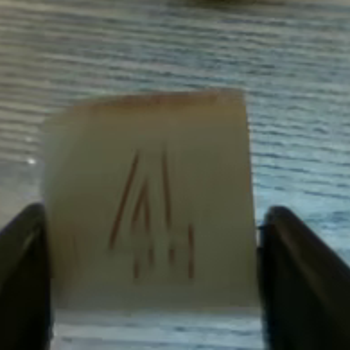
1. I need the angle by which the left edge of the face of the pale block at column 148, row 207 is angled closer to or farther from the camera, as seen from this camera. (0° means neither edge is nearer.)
Farther from the camera by 5°.
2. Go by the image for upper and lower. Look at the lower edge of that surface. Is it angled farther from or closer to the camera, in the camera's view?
Farther from the camera.
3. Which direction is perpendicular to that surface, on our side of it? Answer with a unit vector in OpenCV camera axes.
[-0.03, 0.18, -0.98]
